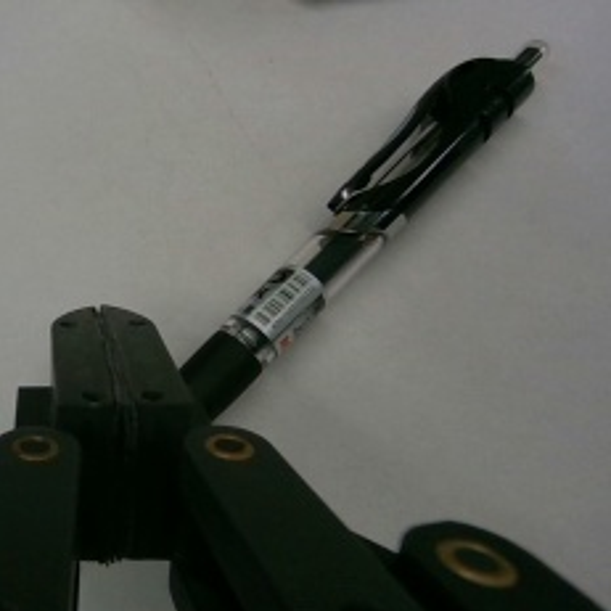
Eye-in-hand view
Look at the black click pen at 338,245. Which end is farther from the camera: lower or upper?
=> upper
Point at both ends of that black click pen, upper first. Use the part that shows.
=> 529,35 and 196,403
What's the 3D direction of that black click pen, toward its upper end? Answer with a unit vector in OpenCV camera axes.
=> (0.57, -0.70, 0.43)
